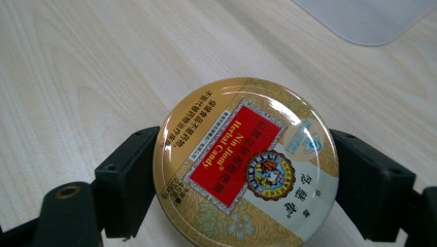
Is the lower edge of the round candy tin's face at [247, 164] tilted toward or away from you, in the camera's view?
toward
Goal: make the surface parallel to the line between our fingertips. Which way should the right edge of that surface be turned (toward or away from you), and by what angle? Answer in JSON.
{"turn": "away", "degrees": 3}
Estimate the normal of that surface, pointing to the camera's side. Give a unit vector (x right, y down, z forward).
x=-0.04, y=-0.35, z=-0.94
